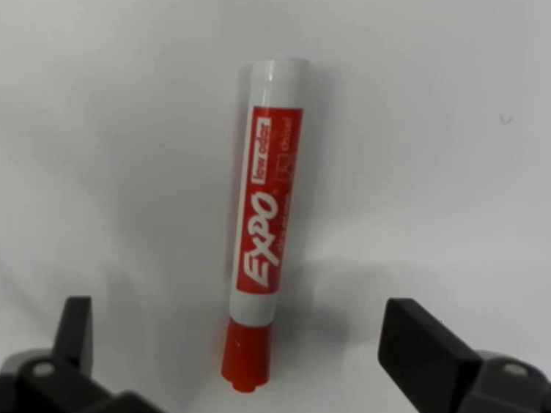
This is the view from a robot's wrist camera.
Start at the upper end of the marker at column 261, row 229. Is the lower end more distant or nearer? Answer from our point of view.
More distant
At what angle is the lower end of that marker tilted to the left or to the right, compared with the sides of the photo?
6° left
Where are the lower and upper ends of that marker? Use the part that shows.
column 243, row 392 and column 279, row 58
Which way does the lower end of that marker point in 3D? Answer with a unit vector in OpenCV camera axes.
(-0.10, 0.97, 0.22)
